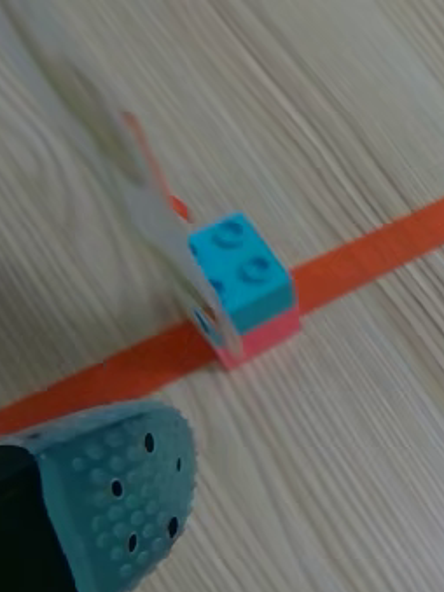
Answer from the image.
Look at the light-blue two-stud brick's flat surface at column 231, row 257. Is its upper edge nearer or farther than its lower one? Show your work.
Normal (right, down, forward): x=-0.12, y=-0.45, z=-0.89
Result: Farther

